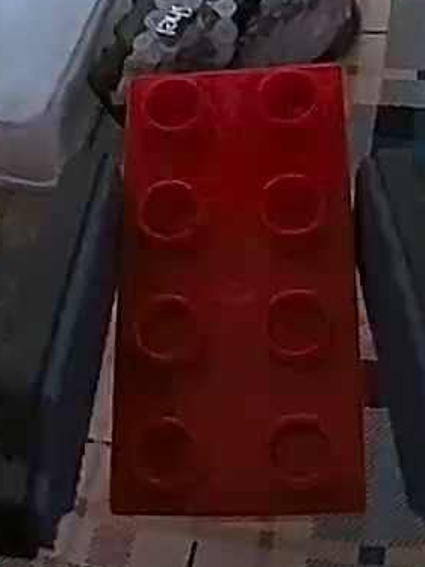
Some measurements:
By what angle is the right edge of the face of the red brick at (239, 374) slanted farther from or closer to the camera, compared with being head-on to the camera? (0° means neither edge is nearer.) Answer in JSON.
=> {"direction": "closer", "degrees": 5}
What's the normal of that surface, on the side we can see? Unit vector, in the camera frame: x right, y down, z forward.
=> (-0.11, -0.14, -0.99)
